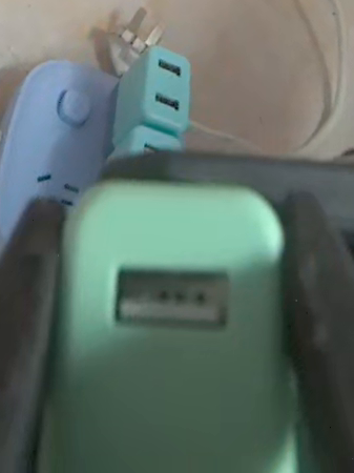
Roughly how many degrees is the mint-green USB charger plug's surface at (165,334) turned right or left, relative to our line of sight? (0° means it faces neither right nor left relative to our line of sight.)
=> 4 degrees right
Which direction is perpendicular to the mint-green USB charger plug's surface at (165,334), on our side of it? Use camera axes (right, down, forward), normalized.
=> [0.08, 0.04, -1.00]
